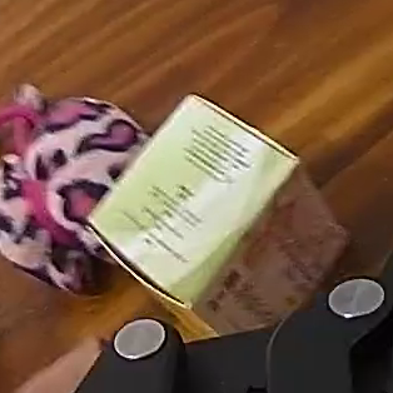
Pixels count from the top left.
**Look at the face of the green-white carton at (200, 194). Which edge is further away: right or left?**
left

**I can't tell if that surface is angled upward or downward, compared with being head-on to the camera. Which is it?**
up

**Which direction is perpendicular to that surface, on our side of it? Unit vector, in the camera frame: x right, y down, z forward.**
(-0.41, -0.49, -0.77)

